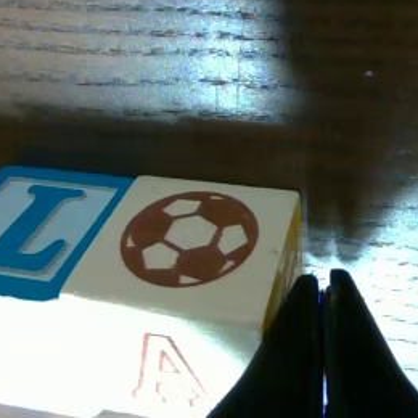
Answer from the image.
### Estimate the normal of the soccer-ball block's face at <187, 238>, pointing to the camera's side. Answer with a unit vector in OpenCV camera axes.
x=-0.11, y=-0.74, z=-0.67

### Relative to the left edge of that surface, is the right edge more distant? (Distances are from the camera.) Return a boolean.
False

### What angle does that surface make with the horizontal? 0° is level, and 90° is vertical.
88 degrees

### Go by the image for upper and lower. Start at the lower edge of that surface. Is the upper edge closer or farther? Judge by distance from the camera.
Farther

